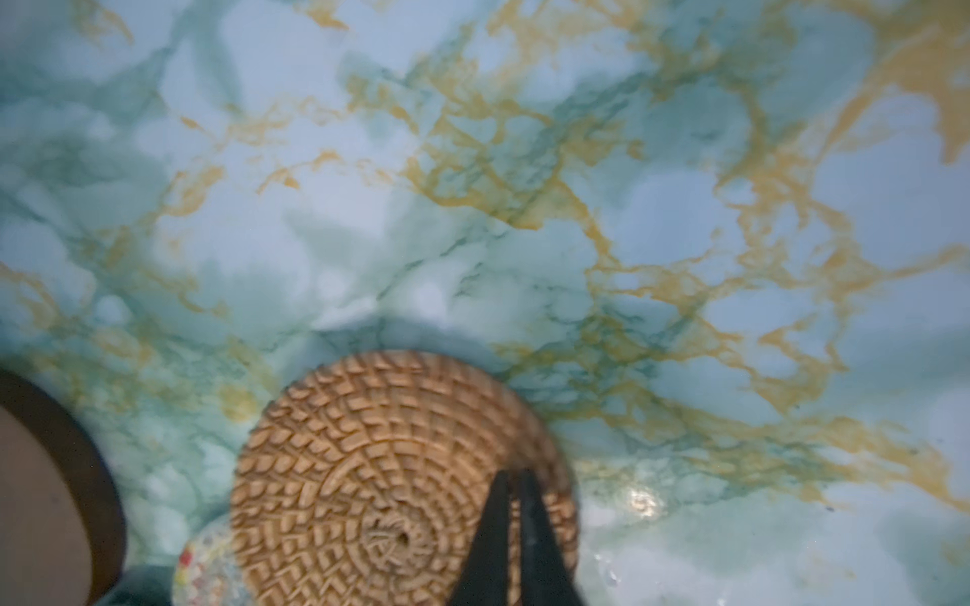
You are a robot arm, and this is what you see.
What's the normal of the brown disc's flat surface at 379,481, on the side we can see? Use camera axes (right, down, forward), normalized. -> (-0.13, 0.15, -0.98)
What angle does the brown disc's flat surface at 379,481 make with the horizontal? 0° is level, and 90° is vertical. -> 5°
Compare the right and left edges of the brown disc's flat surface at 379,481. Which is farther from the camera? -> left
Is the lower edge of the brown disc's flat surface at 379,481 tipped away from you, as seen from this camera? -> yes
